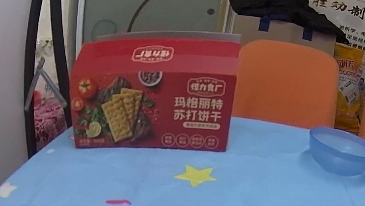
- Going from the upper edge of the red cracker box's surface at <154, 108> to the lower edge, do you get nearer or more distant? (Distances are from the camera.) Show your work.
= Normal (right, down, forward): [-0.15, 0.23, -0.96]
Result: more distant
